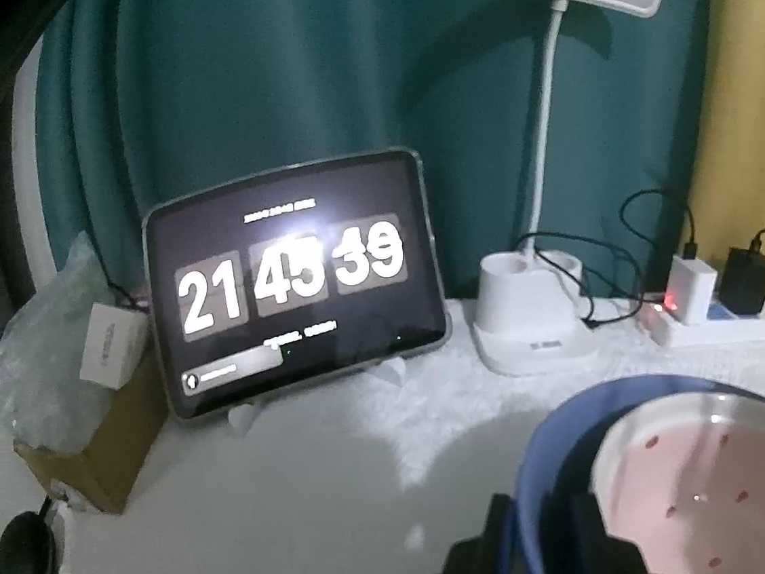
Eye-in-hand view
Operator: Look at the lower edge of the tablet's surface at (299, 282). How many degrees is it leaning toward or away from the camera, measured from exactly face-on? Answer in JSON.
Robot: {"direction": "toward", "degrees": 8}
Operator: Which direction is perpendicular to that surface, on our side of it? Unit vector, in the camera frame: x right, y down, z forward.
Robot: (0.16, -0.13, -0.98)
